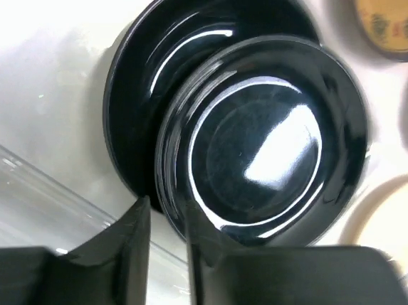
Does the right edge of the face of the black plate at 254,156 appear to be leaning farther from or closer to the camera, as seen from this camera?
farther from the camera

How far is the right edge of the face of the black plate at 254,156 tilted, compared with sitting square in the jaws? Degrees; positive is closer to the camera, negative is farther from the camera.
-14

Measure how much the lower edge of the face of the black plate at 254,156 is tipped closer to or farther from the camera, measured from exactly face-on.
15 degrees farther from the camera

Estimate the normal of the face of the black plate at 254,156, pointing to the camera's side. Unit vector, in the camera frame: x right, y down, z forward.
[0.32, 0.21, -0.92]

